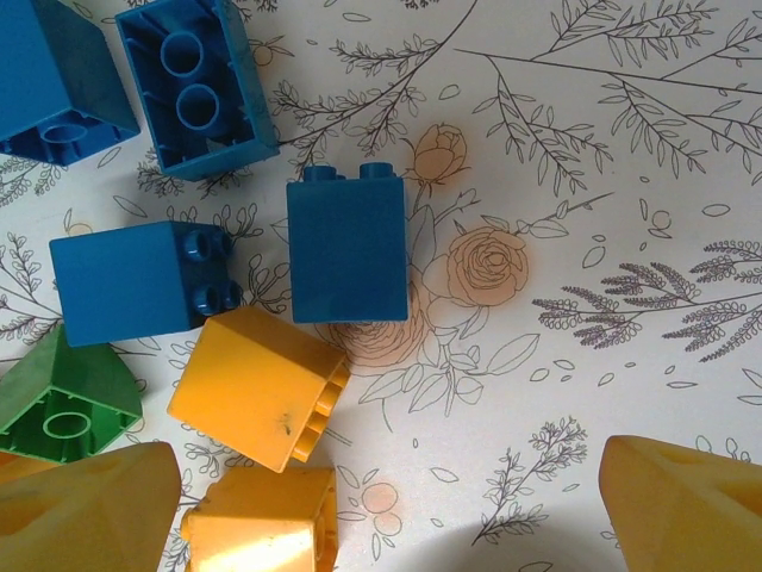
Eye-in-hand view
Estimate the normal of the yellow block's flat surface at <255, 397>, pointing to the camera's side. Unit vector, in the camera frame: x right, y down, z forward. [-0.09, 0.08, -0.99]
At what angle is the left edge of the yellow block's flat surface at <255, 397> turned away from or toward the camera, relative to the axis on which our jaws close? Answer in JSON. {"direction": "away", "degrees": 5}
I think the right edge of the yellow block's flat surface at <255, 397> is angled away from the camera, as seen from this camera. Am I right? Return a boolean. False
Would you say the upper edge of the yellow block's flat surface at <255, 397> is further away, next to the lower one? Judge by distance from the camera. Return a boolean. False
